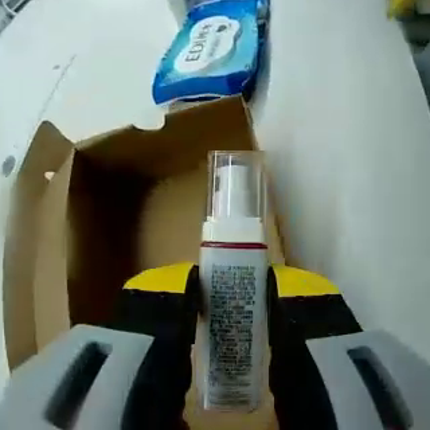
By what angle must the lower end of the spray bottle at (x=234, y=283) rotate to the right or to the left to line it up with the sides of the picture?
0°
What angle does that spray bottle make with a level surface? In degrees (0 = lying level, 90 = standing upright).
2°
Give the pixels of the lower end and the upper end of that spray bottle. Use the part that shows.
(x=233, y=410) and (x=235, y=152)
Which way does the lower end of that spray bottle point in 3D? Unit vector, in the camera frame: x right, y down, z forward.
(-0.03, 0.97, -0.24)
